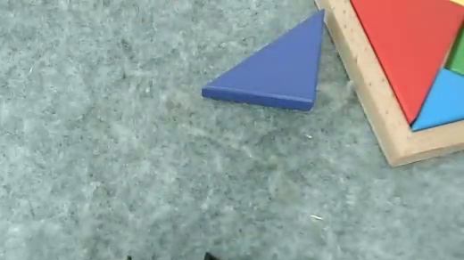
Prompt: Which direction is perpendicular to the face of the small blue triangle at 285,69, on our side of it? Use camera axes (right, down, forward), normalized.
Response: [0.08, -0.48, -0.87]

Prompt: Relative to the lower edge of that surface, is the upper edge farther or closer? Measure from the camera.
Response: Farther

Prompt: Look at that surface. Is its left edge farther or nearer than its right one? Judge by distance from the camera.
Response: Nearer

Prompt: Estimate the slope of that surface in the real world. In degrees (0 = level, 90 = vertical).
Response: 1°

